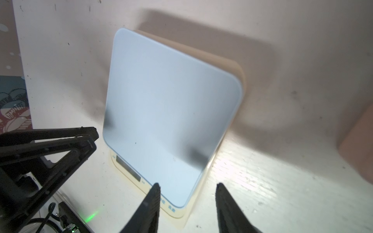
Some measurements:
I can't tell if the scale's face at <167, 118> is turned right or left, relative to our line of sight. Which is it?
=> Left
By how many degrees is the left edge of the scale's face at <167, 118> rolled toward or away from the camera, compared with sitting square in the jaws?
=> 25° away
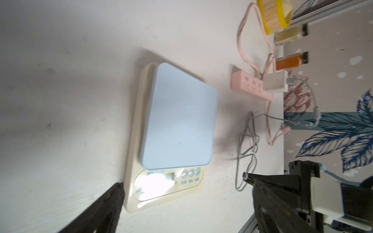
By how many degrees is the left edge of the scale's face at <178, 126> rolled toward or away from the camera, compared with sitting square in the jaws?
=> 41° toward
